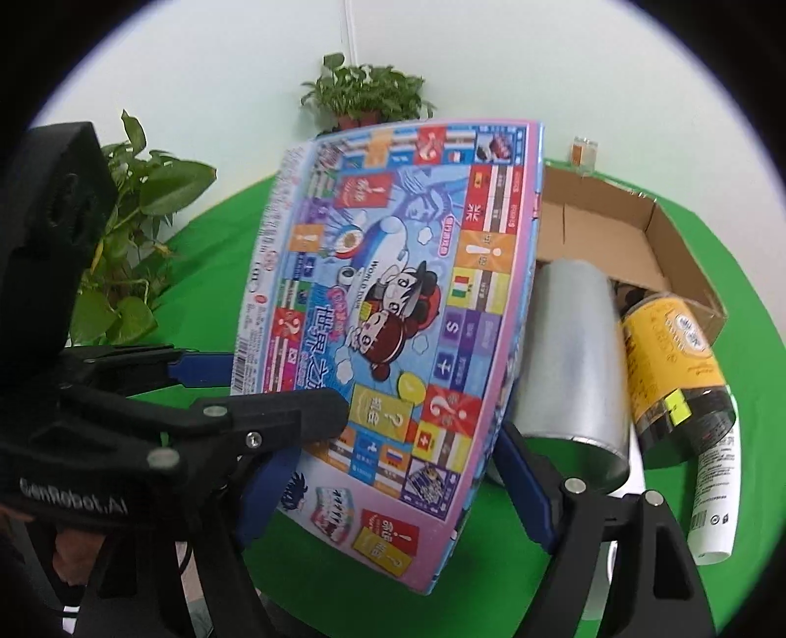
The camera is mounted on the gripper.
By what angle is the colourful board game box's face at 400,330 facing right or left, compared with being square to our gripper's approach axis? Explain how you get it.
Normal (right, down, forward): (-0.46, -0.09, -0.88)
Fingers: (0.00, -0.20, 0.98)
Result: Left by 28 degrees.
